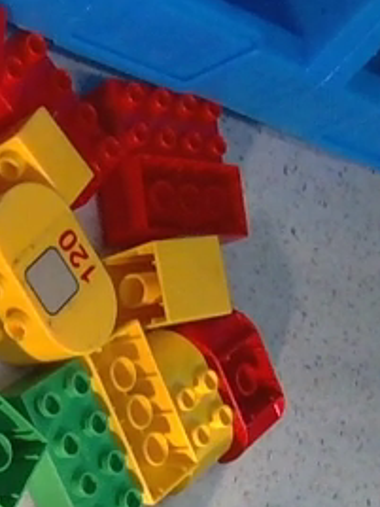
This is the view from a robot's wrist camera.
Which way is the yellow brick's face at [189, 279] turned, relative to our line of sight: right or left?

Right.

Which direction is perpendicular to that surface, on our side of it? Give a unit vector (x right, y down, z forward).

x=0.78, y=-0.22, z=-0.58

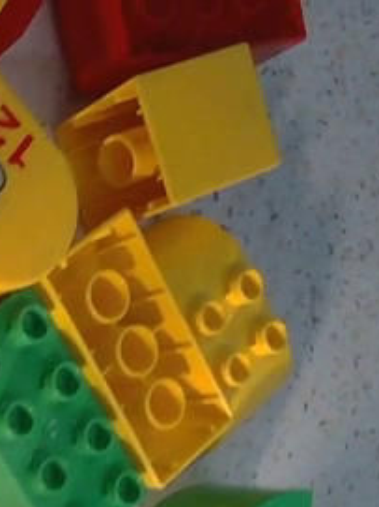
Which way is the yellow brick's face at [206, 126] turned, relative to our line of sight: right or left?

Right.

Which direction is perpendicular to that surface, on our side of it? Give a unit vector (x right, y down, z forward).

x=0.71, y=-0.17, z=-0.68

